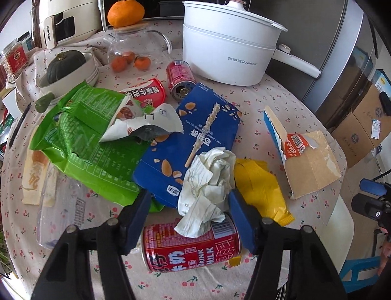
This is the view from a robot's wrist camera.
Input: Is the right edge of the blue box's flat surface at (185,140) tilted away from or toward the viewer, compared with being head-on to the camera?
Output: away from the viewer
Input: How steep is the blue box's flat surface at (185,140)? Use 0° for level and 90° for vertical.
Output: 17°
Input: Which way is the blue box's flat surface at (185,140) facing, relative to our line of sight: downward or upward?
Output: upward
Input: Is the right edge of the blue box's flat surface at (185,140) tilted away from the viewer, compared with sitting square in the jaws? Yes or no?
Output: yes
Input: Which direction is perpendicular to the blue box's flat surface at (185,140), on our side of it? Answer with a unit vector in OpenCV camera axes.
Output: x=0.37, y=-0.38, z=-0.85
